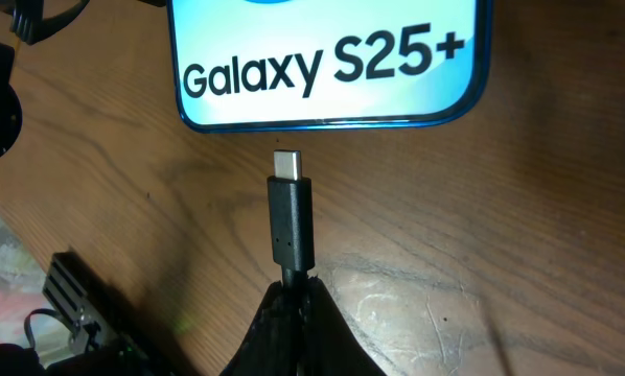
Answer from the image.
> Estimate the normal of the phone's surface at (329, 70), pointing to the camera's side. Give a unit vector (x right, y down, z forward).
[-0.44, 0.19, -0.88]
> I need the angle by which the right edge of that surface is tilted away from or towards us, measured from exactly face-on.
23 deg towards.
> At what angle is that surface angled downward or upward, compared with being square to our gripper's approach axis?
12 deg up.
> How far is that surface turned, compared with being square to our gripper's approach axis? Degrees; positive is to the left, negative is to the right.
30
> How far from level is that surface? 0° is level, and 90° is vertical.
15 deg.
